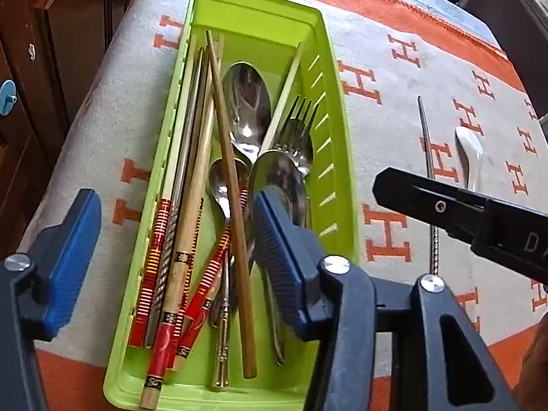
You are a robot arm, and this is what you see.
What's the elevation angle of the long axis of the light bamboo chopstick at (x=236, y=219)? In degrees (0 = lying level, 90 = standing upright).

2 deg

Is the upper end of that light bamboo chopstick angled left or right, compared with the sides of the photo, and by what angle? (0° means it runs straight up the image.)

7 deg left

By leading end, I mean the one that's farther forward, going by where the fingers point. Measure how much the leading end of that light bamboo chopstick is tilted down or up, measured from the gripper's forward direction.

42 deg up

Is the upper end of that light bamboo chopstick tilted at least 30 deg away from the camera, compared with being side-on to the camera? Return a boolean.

false

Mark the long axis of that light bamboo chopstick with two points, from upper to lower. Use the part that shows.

(x=212, y=58) and (x=251, y=378)

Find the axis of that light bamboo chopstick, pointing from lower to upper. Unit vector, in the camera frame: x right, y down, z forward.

x=-0.17, y=-0.95, z=0.26

